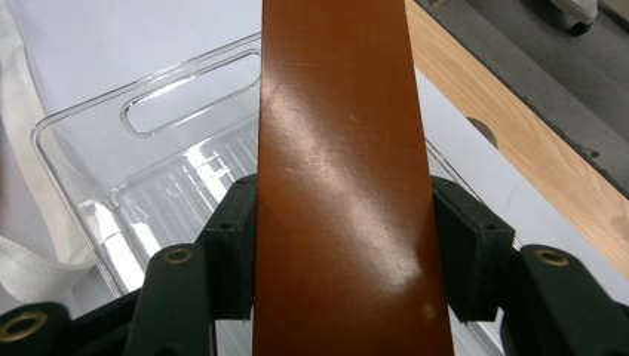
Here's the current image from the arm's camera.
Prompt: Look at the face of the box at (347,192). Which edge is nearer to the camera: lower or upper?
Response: Lower

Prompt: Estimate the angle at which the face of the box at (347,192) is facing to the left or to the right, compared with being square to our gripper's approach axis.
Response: 2° right

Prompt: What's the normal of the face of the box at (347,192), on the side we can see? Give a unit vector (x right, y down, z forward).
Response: x=0.03, y=-0.26, z=-0.97

